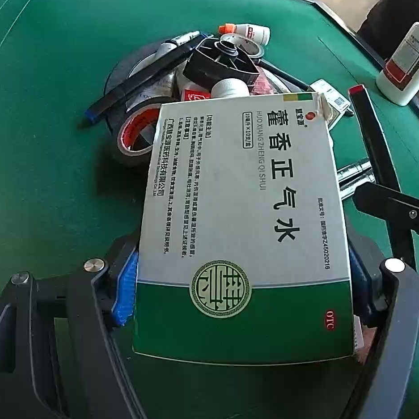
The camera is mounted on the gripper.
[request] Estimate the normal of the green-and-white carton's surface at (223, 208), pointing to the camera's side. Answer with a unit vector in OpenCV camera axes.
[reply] (-0.23, -0.31, -0.92)
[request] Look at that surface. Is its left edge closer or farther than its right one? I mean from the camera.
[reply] farther
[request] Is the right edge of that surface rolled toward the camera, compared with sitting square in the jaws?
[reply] yes
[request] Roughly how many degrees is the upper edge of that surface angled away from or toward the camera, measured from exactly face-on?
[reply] away by 19°
